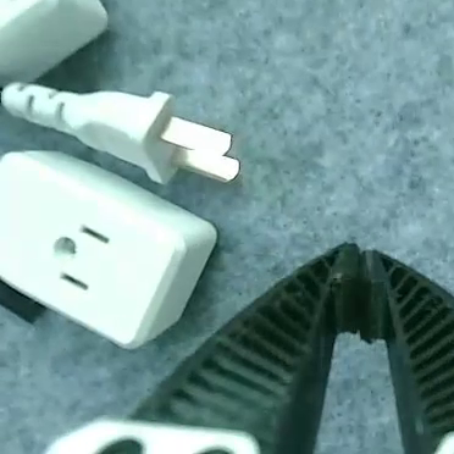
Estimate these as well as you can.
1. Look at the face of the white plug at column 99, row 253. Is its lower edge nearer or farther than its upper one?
Farther
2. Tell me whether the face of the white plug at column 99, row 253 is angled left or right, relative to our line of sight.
Left
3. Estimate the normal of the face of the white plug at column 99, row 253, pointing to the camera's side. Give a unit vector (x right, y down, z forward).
x=-0.39, y=0.10, z=-0.92
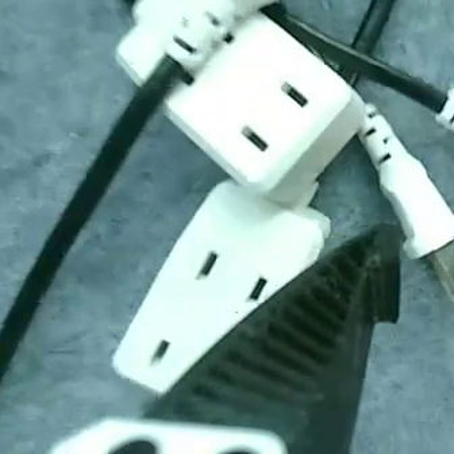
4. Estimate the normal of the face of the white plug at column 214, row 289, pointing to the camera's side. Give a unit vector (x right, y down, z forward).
x=-0.26, y=0.07, z=-0.96
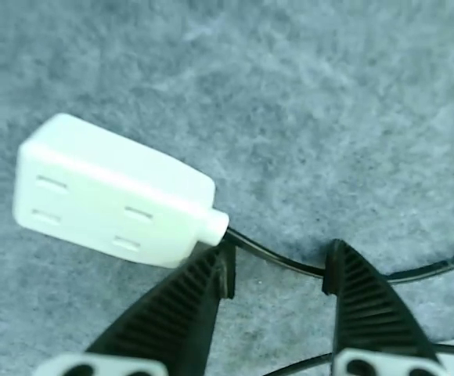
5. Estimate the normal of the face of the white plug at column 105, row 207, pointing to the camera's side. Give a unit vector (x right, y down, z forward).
x=-0.06, y=0.60, z=-0.80
